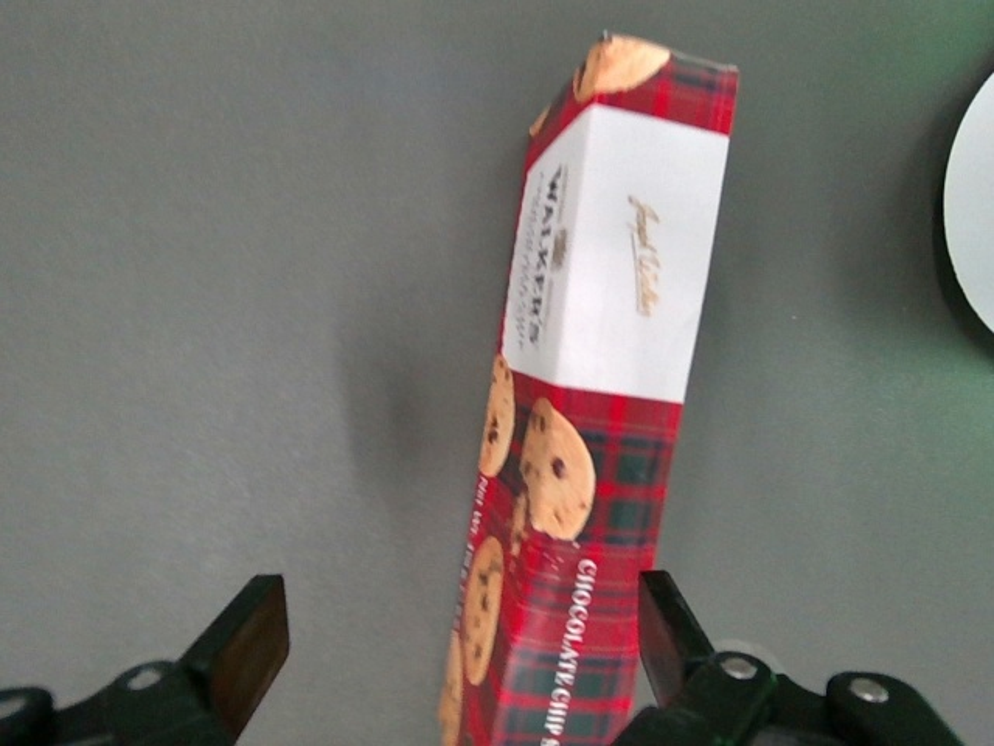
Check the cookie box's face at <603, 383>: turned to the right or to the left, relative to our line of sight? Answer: right
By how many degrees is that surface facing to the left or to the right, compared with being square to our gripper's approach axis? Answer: right by 5°
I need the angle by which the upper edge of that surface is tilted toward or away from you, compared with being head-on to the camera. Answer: toward by 5°
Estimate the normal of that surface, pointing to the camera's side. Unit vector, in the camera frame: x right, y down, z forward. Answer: (0.08, 0.07, -0.99)
